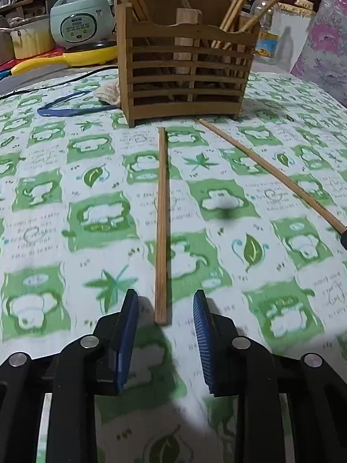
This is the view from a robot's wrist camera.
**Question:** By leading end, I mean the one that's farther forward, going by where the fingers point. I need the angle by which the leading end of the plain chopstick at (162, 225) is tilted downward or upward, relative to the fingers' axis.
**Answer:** 38 degrees upward

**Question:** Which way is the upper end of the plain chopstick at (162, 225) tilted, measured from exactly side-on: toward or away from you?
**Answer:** Away from me

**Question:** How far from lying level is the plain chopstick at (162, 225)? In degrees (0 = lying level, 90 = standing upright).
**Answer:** 0 degrees

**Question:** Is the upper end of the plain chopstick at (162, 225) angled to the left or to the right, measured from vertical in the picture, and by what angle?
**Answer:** 1 degree to the right

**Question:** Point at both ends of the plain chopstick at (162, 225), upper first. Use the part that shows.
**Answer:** (164, 127) and (160, 324)

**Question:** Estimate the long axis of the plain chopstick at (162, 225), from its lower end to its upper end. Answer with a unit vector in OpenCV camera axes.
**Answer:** [-0.01, -0.79, 0.61]

